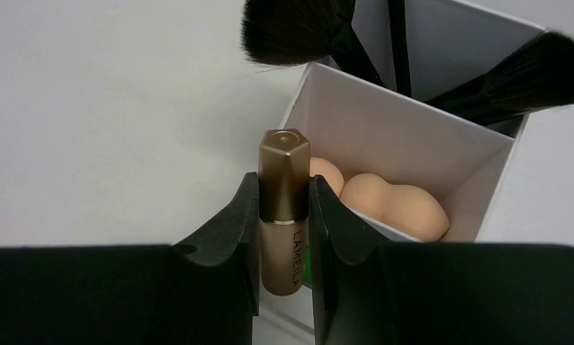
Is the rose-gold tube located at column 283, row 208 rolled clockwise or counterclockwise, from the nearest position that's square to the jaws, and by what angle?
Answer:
Clockwise by 1°
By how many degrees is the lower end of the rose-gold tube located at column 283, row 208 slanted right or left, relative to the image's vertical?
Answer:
0°
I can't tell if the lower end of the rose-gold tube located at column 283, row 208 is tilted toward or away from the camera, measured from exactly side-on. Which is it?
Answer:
Away from the camera
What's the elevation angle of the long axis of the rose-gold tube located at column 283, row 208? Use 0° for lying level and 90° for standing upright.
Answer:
51°
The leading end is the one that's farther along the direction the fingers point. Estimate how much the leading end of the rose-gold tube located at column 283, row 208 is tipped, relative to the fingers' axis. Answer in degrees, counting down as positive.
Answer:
-59
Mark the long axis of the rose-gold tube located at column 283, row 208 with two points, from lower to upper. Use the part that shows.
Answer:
column 283, row 295 and column 283, row 129
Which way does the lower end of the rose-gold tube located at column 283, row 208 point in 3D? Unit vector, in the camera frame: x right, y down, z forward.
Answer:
(-0.01, 0.91, 0.42)
